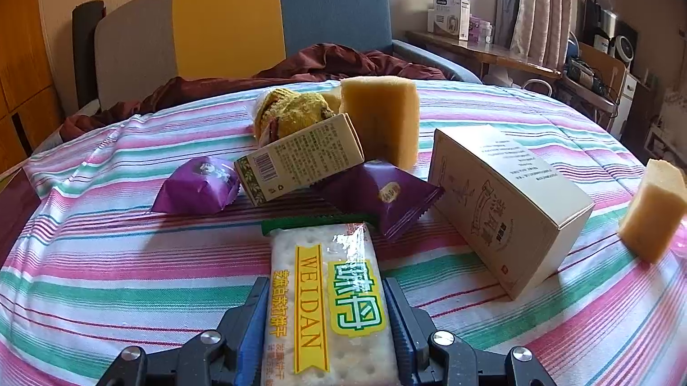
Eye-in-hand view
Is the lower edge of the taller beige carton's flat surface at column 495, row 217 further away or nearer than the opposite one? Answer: further away
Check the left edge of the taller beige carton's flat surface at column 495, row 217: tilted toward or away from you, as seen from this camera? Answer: away
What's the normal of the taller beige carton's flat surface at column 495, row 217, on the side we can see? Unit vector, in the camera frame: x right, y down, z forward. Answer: (-0.95, 0.15, -0.28)
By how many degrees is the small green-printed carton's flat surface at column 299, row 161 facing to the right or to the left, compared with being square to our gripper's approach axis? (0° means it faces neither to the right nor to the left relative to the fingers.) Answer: 2° left
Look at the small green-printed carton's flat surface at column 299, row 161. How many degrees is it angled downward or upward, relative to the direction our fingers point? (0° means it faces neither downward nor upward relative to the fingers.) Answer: 1° down
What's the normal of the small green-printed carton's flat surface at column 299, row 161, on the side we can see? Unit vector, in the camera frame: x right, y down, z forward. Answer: (0.04, 0.21, -0.98)
